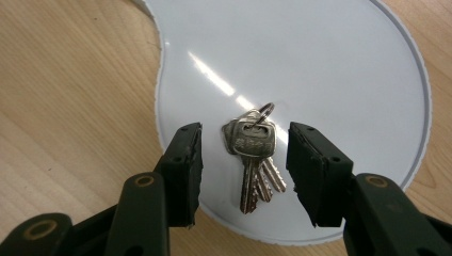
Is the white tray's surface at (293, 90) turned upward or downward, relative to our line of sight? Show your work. Normal (right, down, forward): x=0.04, y=-0.09, z=-1.00
Result: Upward
